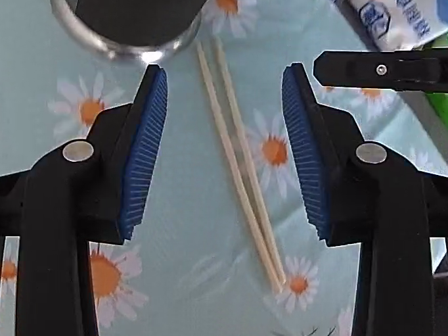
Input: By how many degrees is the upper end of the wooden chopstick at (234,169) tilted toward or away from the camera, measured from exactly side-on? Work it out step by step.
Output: Ends: upper (196,43); lower (276,292)
Axis, lower to upper (right, down, forward): (-0.28, -0.95, 0.12)
Result: away from the camera by 7°
